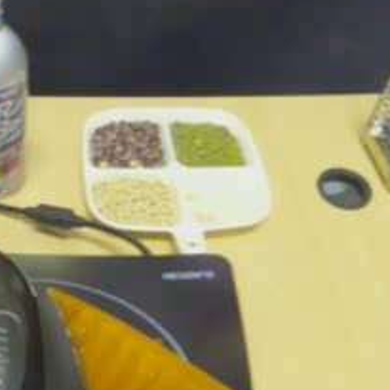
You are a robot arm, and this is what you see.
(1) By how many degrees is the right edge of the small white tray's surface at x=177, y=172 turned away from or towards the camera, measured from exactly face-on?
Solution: away by 9 degrees
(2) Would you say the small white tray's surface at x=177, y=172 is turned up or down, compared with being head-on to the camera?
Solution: up
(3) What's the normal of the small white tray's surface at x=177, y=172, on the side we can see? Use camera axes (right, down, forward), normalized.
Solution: x=0.14, y=-0.68, z=-0.72
